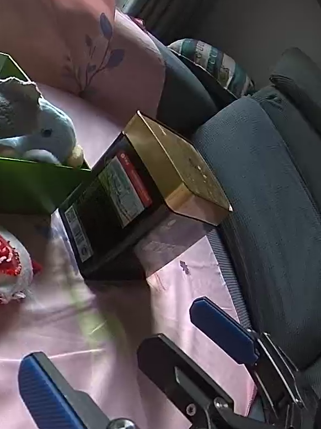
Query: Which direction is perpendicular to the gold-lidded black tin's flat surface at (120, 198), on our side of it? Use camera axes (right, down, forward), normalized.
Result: [-0.51, -0.10, -0.85]
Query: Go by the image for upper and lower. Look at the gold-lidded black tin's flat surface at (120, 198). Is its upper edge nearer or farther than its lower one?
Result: Farther
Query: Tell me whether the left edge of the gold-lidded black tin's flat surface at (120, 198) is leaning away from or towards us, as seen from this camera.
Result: Away from us
